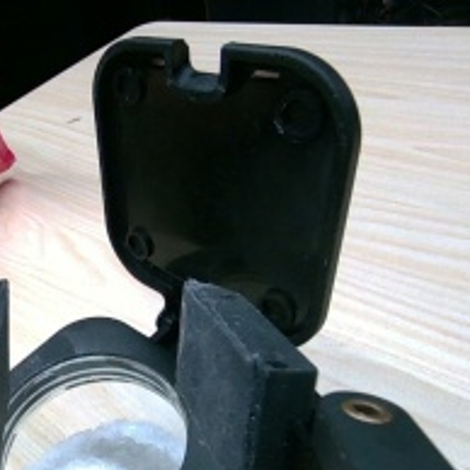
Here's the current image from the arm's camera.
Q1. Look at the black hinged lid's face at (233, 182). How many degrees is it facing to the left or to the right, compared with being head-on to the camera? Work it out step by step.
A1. Normal (right, down, forward): [-0.62, 0.40, -0.68]
Result: Left by 41 degrees

